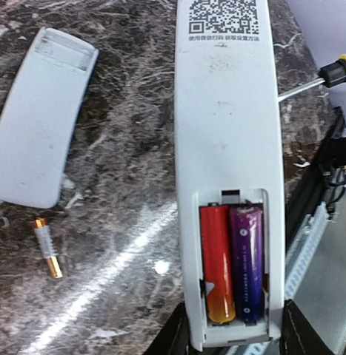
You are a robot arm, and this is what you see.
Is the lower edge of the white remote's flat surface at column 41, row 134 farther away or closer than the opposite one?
closer
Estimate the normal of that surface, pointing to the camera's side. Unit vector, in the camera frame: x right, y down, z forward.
x=0.58, y=-0.11, z=-0.81
